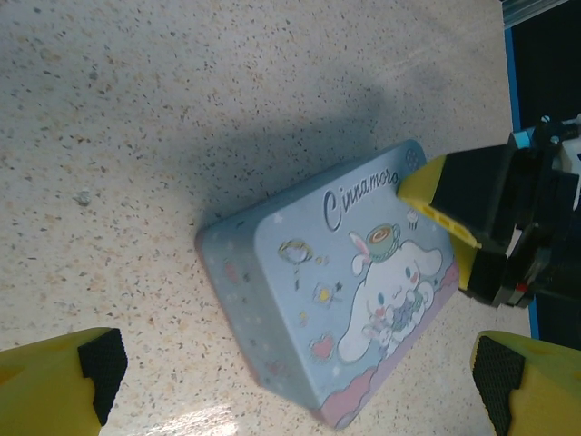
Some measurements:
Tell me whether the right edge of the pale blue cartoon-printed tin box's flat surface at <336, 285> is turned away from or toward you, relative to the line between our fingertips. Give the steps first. Normal (right, down, forward): [0.60, -0.10, -0.80]
Line between the fingertips: [1.00, 0.00, -0.02]
Result: away from me
